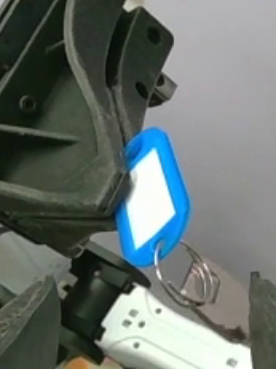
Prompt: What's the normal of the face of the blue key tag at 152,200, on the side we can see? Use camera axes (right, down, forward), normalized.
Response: (-0.70, -0.54, -0.47)

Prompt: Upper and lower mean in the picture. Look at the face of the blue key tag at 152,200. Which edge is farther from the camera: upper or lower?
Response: the upper edge

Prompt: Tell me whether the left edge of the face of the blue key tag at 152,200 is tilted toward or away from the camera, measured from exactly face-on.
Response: away from the camera

